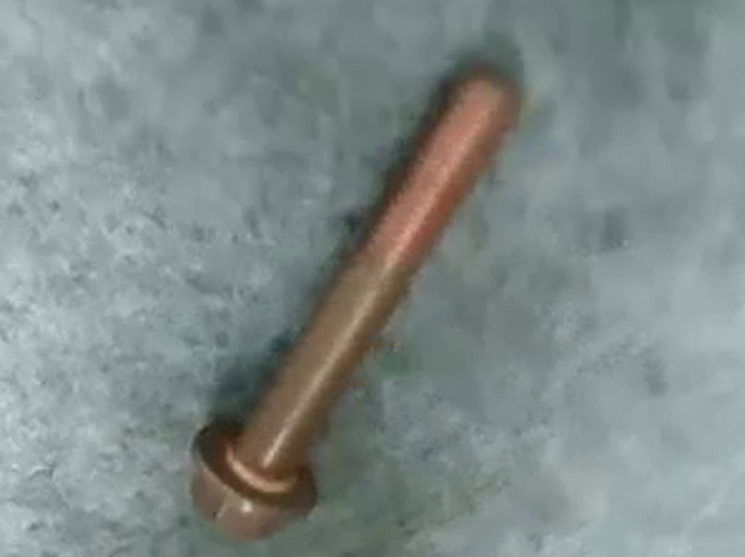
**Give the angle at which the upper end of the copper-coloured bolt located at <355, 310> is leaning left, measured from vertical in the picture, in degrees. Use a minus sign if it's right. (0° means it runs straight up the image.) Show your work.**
Ends: upper <500, 77>; lower <219, 529>
Result: -32

